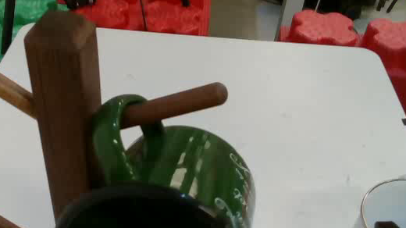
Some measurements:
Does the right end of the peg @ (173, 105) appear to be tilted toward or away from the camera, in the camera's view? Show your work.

Ends: right (227, 90); left (120, 120)
Axis, left to right (right, down, forward): (0.84, -0.21, -0.50)
Result: toward the camera

